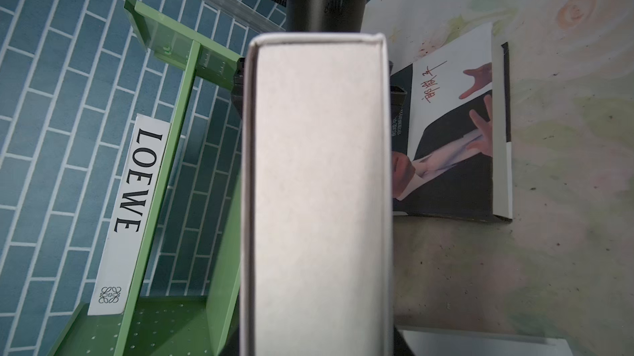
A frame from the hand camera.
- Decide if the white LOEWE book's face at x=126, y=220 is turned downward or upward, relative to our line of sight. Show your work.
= Normal (right, down, forward): (0.51, 0.16, -0.85)
Result: Down.
